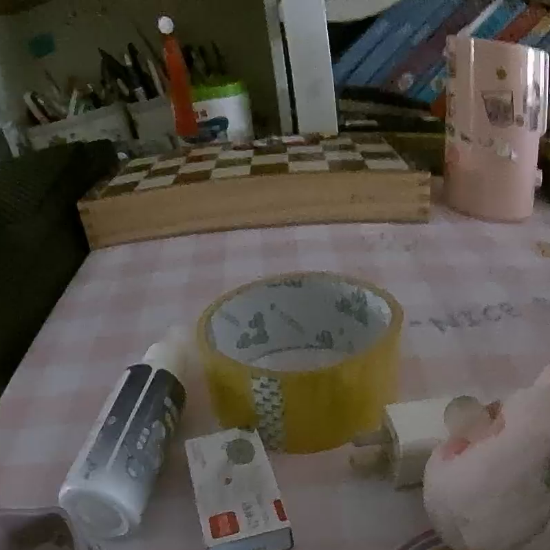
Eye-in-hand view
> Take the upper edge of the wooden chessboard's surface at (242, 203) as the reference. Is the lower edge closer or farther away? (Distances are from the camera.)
farther away
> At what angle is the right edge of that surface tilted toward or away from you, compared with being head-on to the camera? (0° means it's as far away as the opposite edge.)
toward me by 4 deg
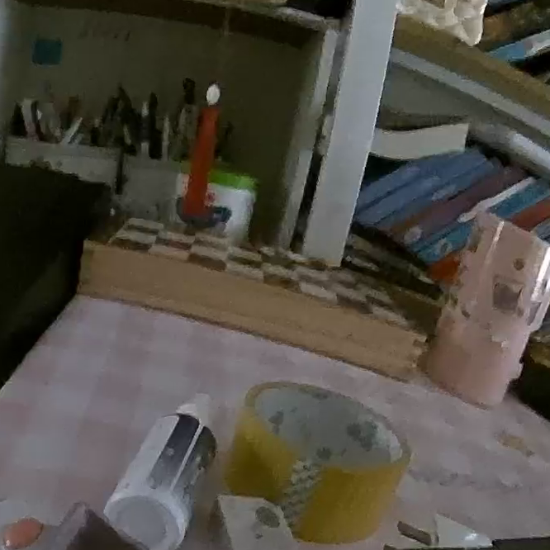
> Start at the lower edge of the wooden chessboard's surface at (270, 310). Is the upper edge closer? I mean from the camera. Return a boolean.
true
